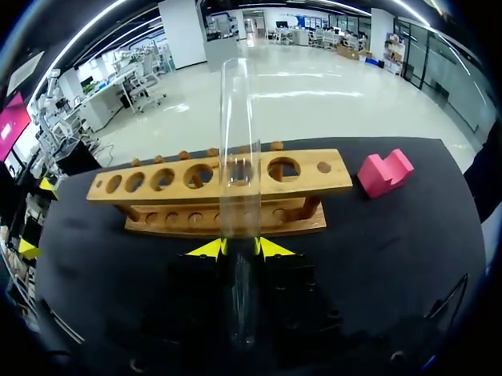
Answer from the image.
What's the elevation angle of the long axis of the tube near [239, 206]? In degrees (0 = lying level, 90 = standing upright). 31 deg
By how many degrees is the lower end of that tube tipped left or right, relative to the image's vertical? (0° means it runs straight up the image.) right by 1 deg
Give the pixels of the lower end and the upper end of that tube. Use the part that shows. [244, 351] and [237, 58]
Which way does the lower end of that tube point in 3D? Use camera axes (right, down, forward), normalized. x=0.03, y=1.00, z=-0.08
